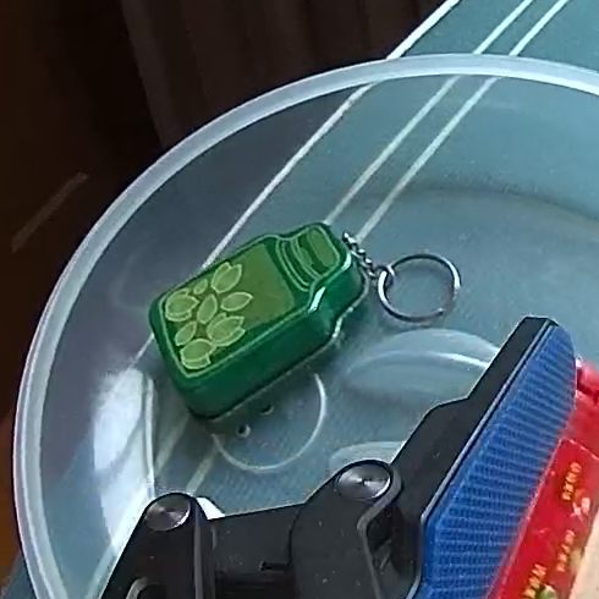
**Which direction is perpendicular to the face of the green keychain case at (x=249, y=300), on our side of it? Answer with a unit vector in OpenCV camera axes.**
(-0.33, -0.65, -0.69)

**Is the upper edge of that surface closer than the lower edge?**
No

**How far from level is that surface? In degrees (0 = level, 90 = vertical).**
4 degrees

